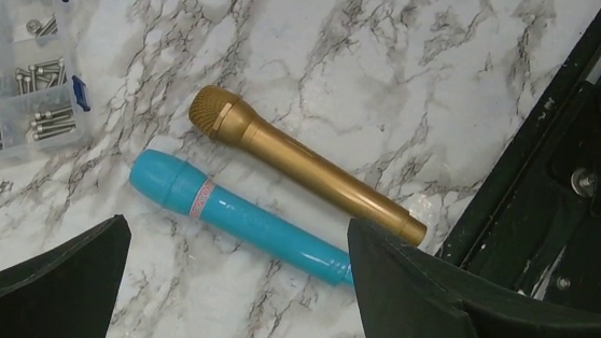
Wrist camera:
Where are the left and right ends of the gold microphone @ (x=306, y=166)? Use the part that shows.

(x=194, y=98) and (x=423, y=237)

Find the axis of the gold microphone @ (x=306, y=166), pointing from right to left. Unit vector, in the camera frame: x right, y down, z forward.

[-0.85, -0.52, -0.05]

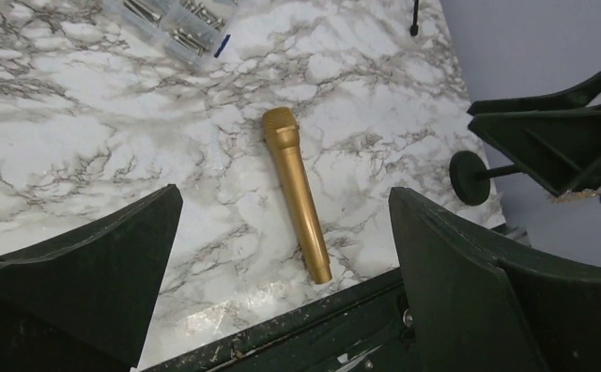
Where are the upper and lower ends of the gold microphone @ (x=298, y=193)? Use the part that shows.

(x=276, y=108) and (x=321, y=283)

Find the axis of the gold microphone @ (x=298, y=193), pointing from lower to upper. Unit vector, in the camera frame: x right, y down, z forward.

[-0.25, -0.96, -0.08]

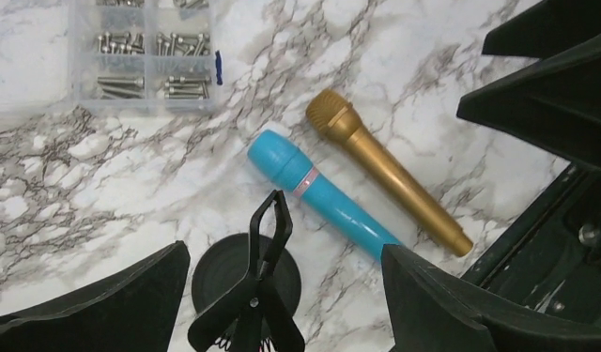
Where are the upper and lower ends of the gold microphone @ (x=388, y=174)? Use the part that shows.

(x=313, y=99) and (x=466, y=253)

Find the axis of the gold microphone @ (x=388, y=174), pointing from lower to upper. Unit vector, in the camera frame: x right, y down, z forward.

[-0.72, -0.70, -0.03]

